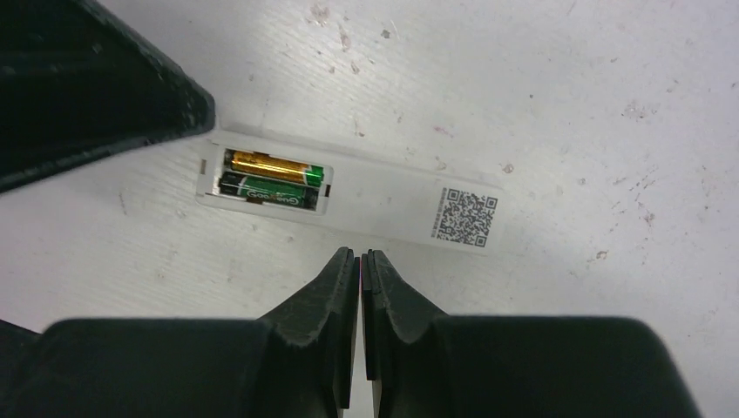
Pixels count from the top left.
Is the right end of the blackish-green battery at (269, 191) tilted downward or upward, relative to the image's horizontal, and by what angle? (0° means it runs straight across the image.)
downward by 11 deg
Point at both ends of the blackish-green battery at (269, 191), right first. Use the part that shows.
(317, 200) and (219, 181)
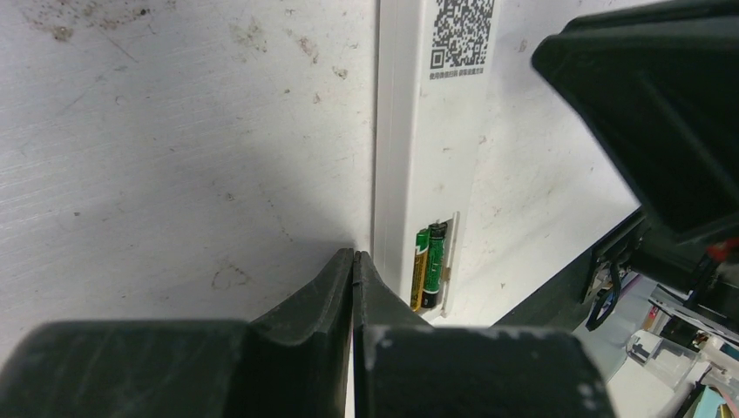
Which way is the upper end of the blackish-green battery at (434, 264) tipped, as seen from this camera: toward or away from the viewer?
toward the viewer
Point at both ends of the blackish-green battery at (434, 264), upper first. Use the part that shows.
(439, 221) and (429, 308)
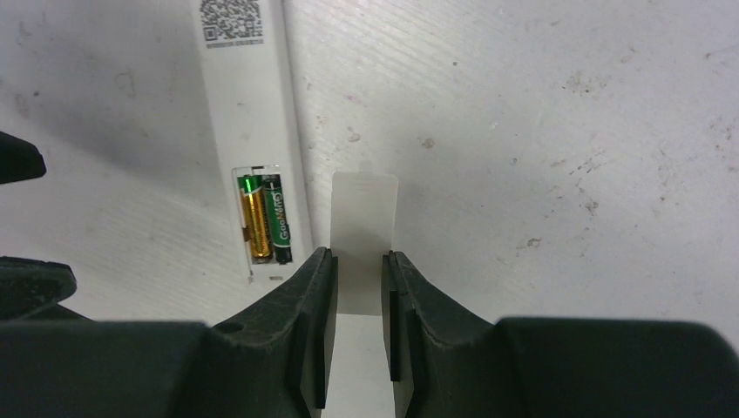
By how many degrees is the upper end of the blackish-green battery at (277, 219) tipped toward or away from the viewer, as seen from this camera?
toward the viewer by 20 deg
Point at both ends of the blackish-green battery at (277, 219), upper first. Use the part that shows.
(271, 174) and (284, 264)
